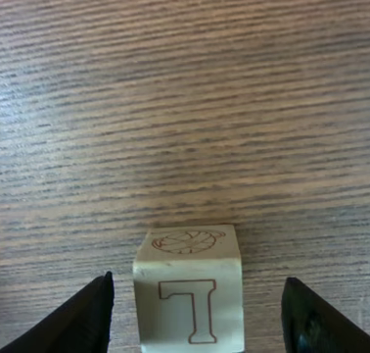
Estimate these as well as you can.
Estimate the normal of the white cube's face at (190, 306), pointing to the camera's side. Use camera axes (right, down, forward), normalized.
(-0.05, 0.10, -0.99)
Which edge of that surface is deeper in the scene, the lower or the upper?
The lower edge
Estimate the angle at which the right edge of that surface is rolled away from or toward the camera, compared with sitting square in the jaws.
0°
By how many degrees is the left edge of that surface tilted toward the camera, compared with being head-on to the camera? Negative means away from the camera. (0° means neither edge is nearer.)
-2
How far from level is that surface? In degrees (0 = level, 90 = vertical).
5°
